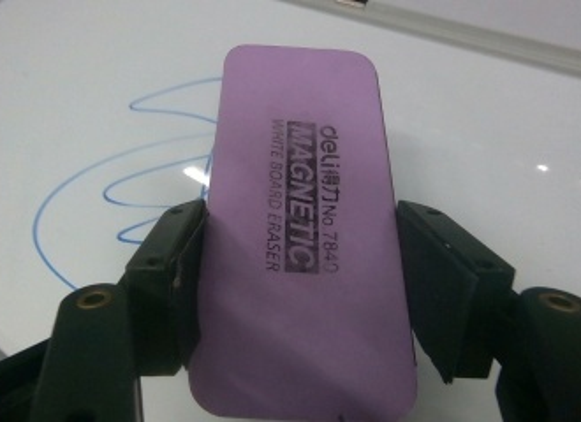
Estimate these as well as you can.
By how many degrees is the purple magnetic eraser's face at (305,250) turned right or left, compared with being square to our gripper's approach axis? 0°
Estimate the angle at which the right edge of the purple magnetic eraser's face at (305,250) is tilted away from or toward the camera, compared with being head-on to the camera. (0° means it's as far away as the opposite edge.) Away by 7°
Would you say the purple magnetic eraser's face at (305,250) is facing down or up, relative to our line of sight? Up
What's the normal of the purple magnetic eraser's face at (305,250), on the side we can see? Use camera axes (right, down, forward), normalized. x=0.08, y=-0.40, z=-0.91
